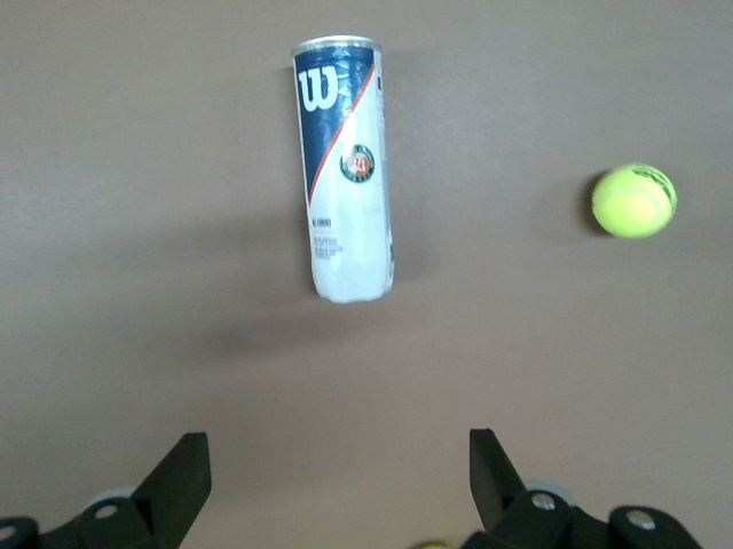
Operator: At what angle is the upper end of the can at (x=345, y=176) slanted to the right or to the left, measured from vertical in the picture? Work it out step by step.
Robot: Ends: upper (x=333, y=36); lower (x=355, y=301)
Result: 5° to the left
